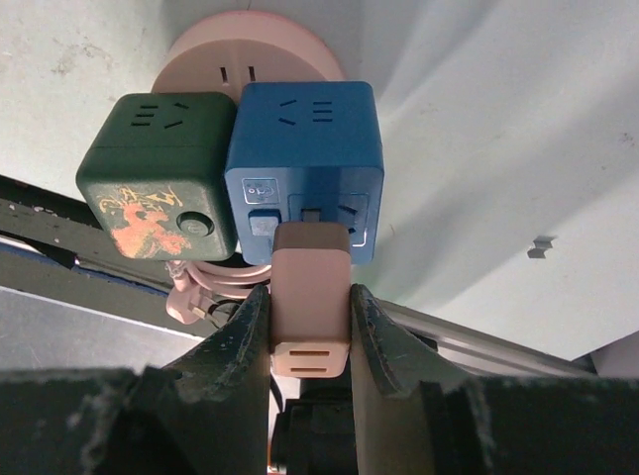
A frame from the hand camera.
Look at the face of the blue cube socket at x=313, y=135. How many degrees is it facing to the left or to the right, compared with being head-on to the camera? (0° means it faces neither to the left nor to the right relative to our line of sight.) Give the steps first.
Normal (right, down, forward): (0.00, -0.63, -0.78)
Result: 1° left
